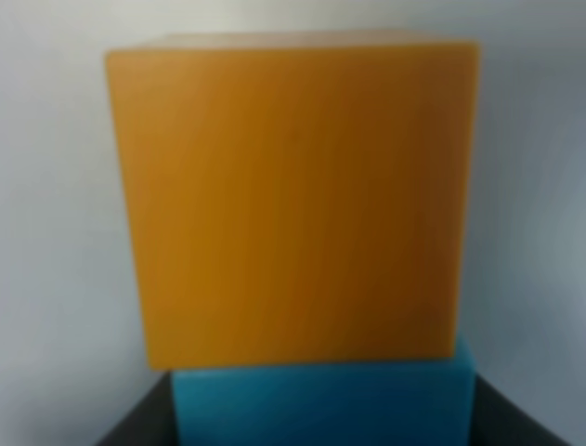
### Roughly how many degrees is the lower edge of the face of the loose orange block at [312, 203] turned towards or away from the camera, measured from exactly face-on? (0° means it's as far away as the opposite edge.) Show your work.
Normal (right, down, forward): x=0.03, y=0.38, z=-0.93
Result: 20 deg away from the camera

